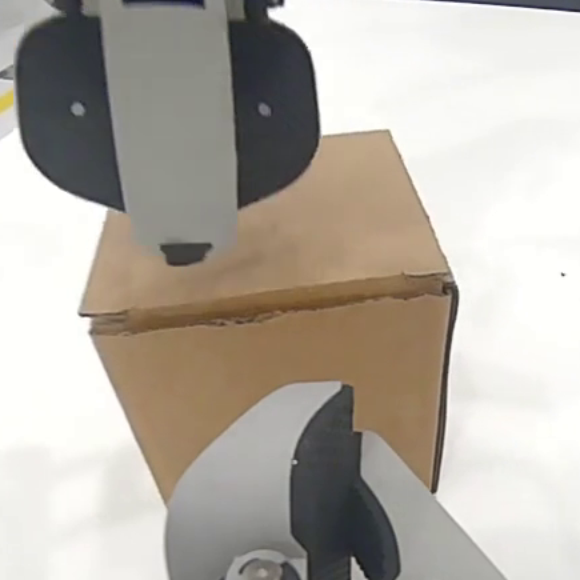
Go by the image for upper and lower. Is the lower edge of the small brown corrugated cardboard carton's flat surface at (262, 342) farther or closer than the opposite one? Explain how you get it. Normal (right, down, forward): x=0.02, y=0.43, z=-0.90
Result: Farther
